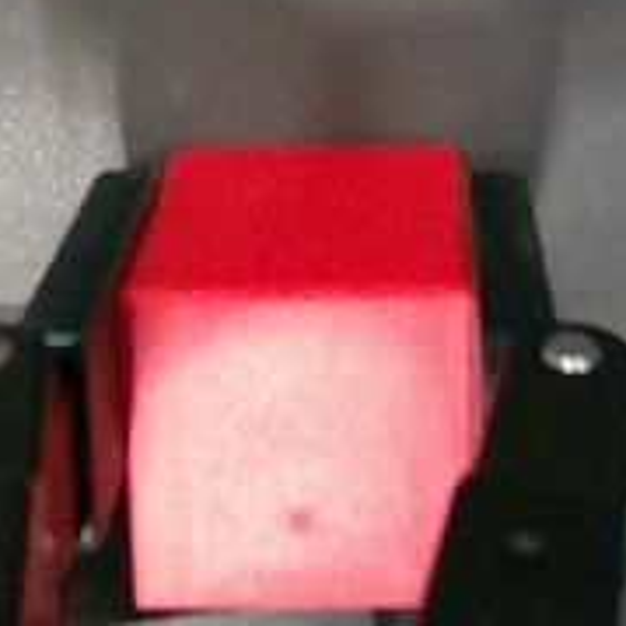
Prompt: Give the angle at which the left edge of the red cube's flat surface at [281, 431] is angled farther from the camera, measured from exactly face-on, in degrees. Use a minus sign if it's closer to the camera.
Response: 2

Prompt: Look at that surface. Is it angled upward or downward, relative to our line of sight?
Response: down

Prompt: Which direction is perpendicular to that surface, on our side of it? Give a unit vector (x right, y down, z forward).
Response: x=-0.01, y=0.35, z=-0.94

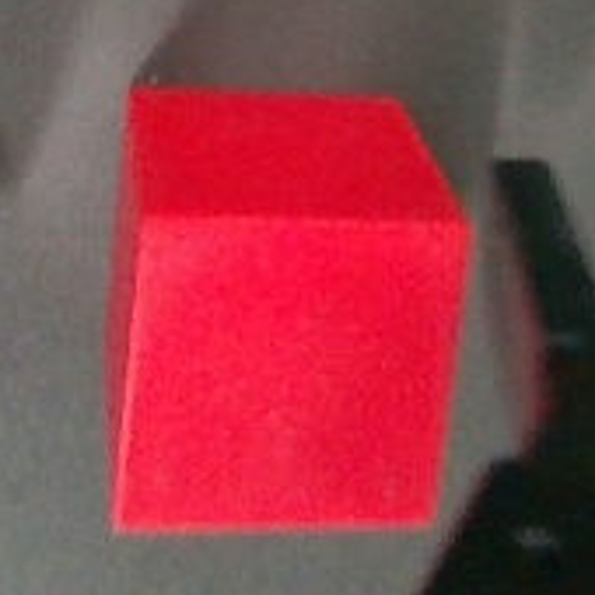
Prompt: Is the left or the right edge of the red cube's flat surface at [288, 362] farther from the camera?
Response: right

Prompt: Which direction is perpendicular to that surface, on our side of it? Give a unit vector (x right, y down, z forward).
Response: x=0.17, y=0.45, z=-0.88

